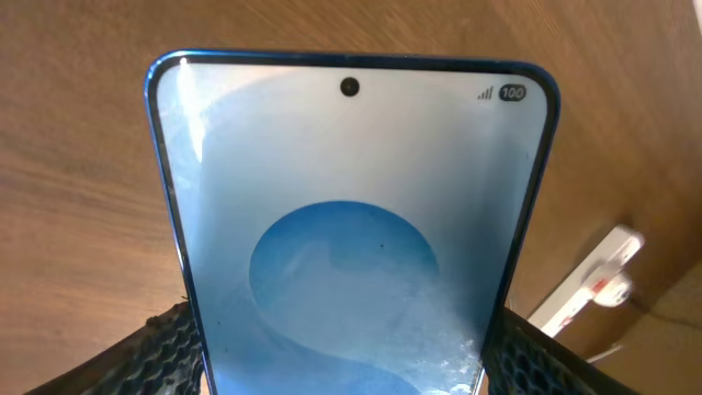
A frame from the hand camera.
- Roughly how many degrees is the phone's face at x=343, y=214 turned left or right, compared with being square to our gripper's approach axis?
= 2 deg left
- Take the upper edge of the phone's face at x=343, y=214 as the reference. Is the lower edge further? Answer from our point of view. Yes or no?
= Yes
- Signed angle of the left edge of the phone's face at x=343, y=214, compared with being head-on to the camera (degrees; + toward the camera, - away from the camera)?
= -4
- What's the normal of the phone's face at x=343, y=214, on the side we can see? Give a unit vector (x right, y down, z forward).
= (-0.04, 0.41, -0.91)
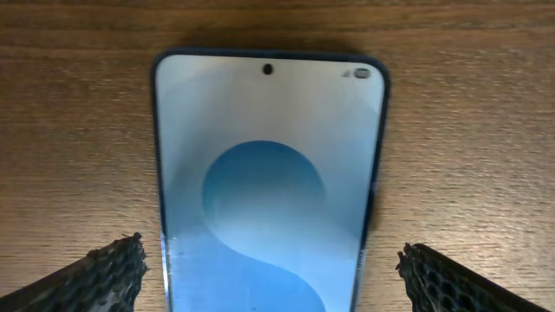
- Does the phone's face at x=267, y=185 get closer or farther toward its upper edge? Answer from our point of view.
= Closer
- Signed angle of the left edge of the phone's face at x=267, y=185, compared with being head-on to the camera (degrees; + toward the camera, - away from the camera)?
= -5
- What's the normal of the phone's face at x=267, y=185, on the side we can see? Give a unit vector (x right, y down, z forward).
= (-0.05, 0.25, -0.97)
